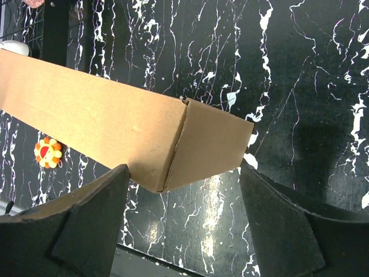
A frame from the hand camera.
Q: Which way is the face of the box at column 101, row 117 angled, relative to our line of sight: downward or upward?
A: up
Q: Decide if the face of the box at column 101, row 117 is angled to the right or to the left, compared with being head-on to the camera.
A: left
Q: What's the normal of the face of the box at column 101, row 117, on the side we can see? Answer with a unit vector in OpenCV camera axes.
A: (-0.45, -0.11, -0.89)
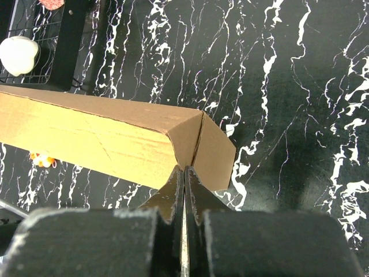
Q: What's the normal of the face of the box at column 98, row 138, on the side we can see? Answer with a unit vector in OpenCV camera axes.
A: (-0.43, 0.16, -0.89)
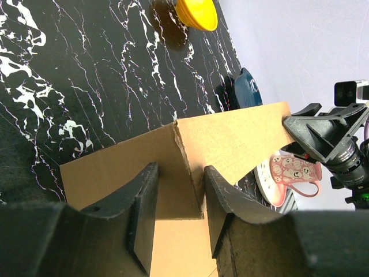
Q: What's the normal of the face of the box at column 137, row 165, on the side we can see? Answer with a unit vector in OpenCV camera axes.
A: (-0.62, 0.09, -0.78)
